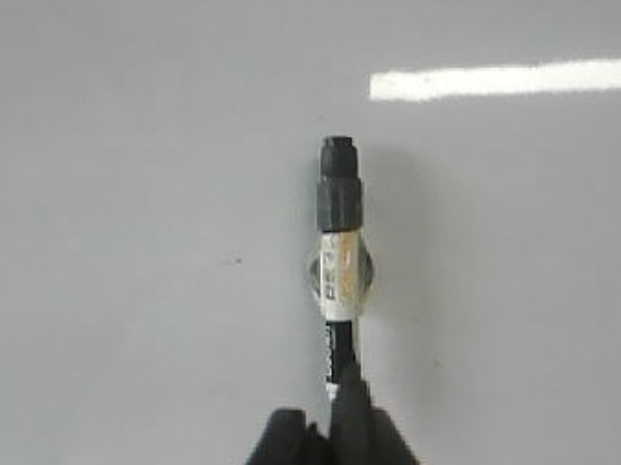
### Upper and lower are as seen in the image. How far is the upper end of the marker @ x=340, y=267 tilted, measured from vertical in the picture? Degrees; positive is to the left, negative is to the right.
1

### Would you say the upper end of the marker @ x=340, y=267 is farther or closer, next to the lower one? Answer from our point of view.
closer

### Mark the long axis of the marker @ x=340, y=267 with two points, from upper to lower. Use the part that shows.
x=338, y=136 and x=343, y=398

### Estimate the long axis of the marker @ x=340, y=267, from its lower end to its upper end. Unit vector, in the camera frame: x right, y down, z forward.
(-0.03, -0.98, -0.21)

